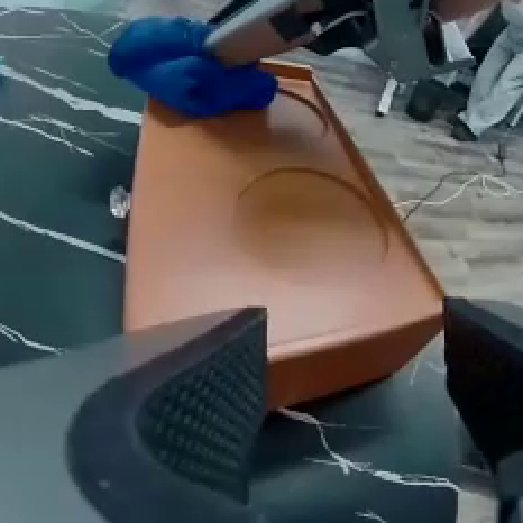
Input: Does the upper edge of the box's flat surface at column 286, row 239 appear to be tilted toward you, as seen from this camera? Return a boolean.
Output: false
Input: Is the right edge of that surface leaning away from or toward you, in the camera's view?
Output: away from me
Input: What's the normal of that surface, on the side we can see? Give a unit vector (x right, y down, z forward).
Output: [0.14, -0.55, -0.83]
